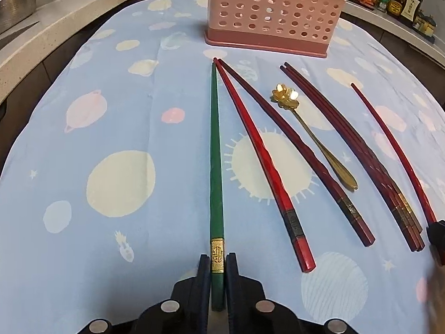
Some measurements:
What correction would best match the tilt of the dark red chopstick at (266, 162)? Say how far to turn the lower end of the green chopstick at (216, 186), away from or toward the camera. Turn it away from the camera by 3°.
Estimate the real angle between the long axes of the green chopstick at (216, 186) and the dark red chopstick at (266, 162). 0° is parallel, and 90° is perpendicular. 13°.
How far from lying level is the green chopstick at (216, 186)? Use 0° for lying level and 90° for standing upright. 1°.
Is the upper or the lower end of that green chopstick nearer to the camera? Lower.
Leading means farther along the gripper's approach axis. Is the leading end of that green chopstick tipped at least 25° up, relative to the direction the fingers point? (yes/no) Yes.
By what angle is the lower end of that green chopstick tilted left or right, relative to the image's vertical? Right by 1°.
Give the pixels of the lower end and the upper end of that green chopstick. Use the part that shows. (218, 311) and (213, 62)
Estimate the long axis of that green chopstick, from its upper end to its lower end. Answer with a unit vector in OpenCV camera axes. x=0.03, y=0.79, z=-0.61
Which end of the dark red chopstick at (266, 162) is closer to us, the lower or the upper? Lower.
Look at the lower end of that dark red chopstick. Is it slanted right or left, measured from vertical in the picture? Right.
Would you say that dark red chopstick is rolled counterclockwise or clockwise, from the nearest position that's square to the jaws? Counterclockwise.
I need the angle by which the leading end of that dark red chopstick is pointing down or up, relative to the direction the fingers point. Up by 46°.
